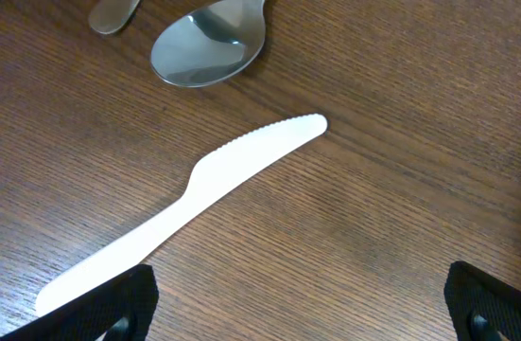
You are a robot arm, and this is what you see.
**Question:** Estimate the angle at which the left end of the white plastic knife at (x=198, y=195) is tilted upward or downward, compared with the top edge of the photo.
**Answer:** 37 deg down

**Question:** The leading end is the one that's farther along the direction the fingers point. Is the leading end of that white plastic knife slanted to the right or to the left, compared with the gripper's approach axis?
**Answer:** right

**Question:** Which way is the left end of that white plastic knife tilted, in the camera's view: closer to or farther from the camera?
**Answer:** farther

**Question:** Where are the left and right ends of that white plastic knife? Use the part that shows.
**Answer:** (x=39, y=316) and (x=316, y=106)

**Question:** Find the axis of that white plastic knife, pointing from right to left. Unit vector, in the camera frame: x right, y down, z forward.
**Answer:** [-0.79, 0.60, 0.09]

